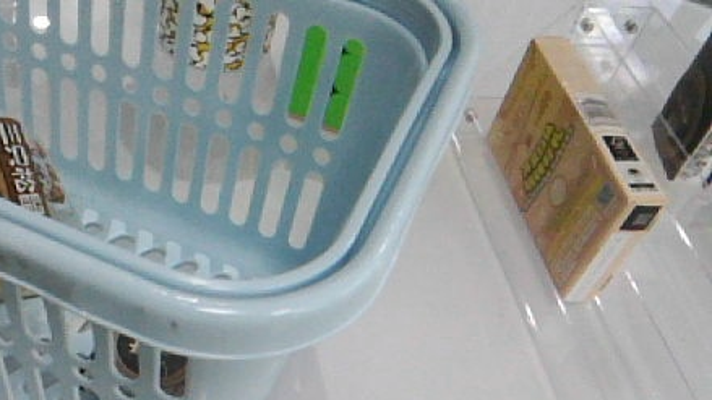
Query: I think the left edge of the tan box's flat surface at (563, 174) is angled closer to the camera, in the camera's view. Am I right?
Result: no
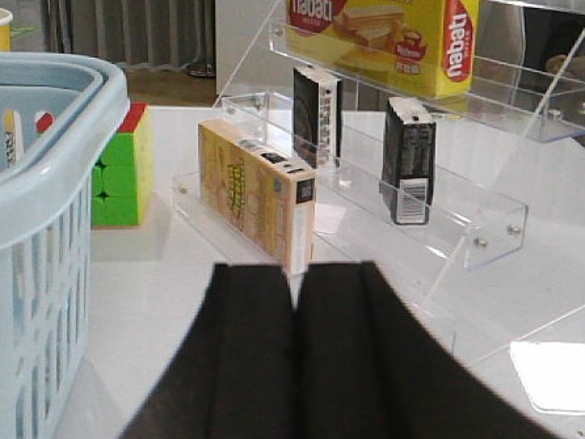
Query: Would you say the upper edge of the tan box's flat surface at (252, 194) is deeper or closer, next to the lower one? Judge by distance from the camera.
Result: closer
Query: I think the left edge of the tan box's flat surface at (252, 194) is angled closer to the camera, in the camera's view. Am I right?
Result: no
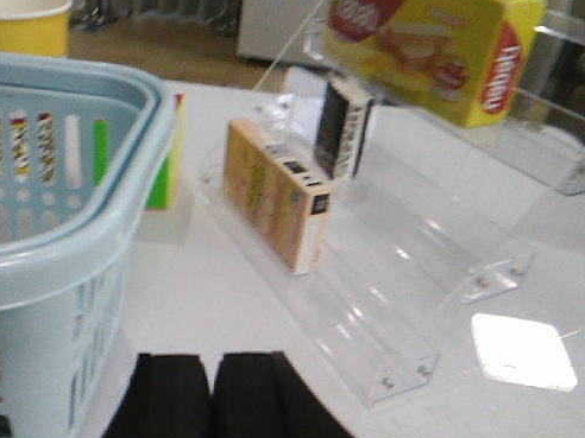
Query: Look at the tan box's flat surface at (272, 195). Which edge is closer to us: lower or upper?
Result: upper
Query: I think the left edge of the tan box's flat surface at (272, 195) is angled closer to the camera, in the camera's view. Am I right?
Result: no
